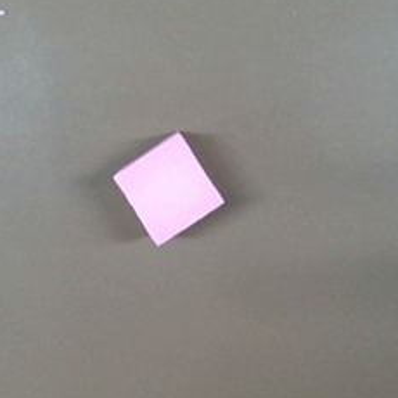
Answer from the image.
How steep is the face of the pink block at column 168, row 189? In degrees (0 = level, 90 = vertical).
0°
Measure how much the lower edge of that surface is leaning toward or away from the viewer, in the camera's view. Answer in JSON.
{"direction": "away", "degrees": 6}
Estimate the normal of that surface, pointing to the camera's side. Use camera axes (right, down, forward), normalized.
(0.03, 0.11, -0.99)
